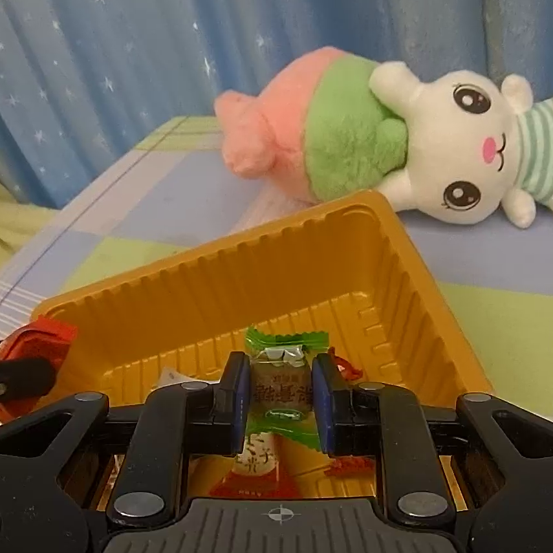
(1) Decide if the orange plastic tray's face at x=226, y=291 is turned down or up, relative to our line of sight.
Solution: Down
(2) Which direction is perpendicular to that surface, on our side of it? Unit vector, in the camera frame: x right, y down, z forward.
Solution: (0.08, 0.47, -0.88)
